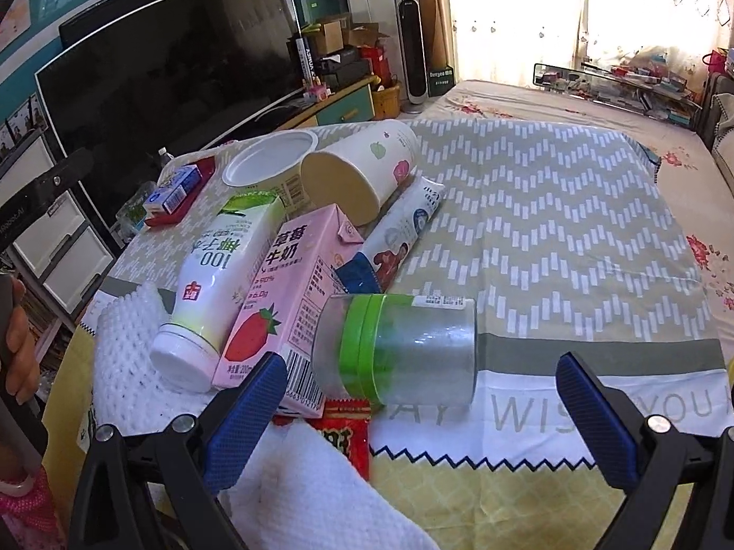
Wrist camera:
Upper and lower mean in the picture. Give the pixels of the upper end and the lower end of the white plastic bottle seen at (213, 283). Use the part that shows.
(263, 186) and (176, 386)
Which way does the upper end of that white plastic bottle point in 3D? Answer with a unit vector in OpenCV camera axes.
(0.08, -0.75, 0.66)
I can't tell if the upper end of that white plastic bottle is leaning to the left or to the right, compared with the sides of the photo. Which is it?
to the right
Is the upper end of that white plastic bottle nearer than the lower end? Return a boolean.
false
